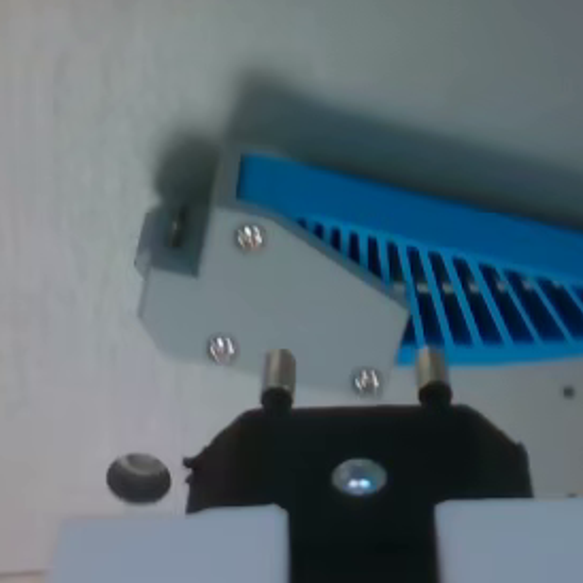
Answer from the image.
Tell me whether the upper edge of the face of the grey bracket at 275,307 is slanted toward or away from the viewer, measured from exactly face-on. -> toward the viewer
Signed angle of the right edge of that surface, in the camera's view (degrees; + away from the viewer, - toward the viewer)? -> -2
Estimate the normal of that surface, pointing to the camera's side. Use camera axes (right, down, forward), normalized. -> [-0.02, 0.49, -0.87]
